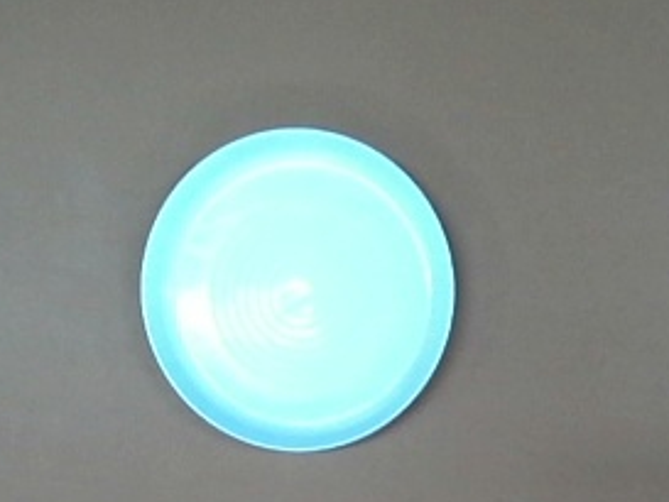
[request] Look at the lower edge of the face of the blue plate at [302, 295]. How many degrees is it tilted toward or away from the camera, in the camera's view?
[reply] toward by 4°
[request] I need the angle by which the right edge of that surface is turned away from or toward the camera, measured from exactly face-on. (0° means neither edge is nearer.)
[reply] toward by 8°
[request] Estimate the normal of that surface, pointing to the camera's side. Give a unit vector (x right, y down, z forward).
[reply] [-0.10, -0.12, -0.99]
